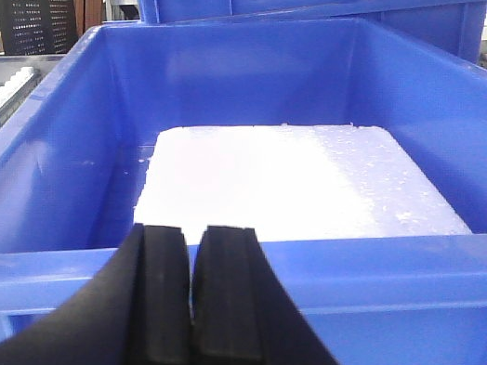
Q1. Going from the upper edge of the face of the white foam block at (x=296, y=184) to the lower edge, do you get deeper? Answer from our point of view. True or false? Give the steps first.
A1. Normal (right, down, forward): (0.02, -0.87, -0.50)
Result: False

